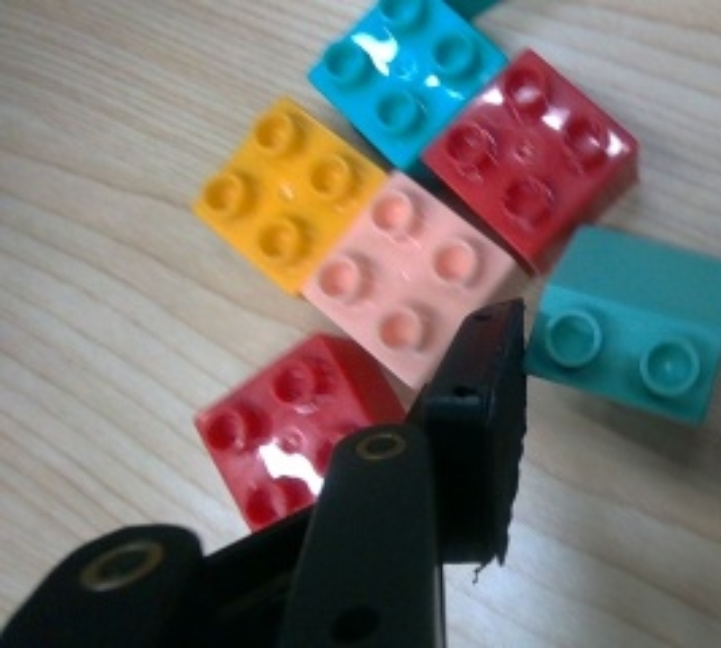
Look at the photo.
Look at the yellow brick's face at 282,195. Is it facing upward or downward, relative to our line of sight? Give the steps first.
Normal (right, down, forward): [-0.42, -0.14, -0.90]
Result: upward

